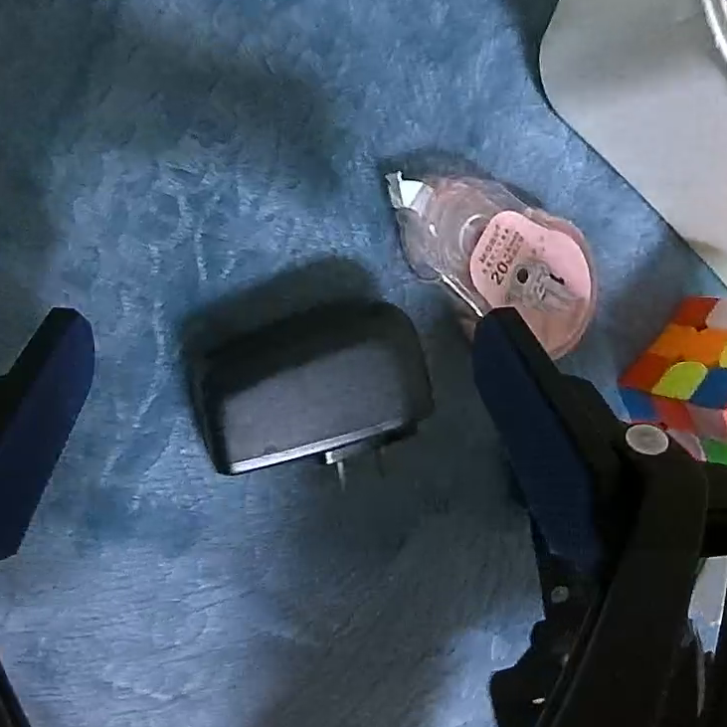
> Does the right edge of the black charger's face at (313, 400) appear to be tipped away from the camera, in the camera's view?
Yep
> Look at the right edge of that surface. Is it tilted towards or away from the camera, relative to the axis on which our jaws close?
Away
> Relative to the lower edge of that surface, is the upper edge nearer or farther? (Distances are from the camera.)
Nearer
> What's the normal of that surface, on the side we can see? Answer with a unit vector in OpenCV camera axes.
(0.36, 0.19, -0.91)
